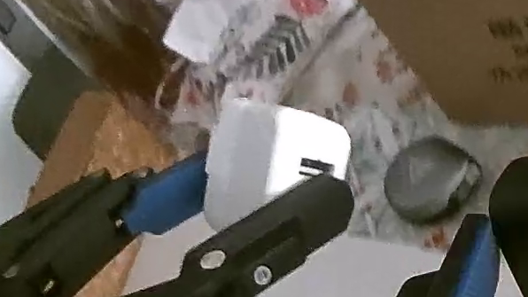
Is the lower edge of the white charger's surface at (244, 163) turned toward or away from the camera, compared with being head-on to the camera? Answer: Toward the camera.
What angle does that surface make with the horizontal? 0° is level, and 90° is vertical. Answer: 25°.
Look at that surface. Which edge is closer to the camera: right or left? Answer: The right edge.
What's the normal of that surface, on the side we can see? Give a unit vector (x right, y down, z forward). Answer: x=-0.82, y=-0.12, z=-0.56
